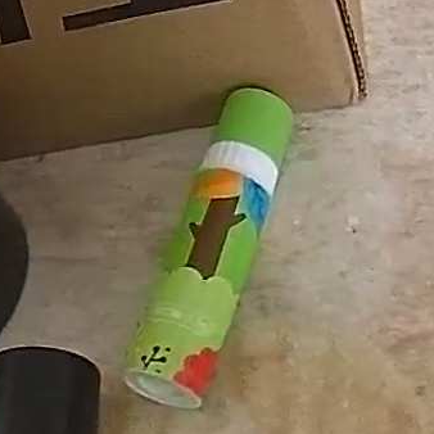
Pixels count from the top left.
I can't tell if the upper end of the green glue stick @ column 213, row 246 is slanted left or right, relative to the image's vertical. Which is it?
right
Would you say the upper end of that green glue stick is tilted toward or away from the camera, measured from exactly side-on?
away from the camera
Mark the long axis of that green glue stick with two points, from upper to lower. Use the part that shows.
column 265, row 90 and column 158, row 402
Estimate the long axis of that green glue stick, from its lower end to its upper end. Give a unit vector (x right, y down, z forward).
x=0.29, y=-0.84, z=0.45
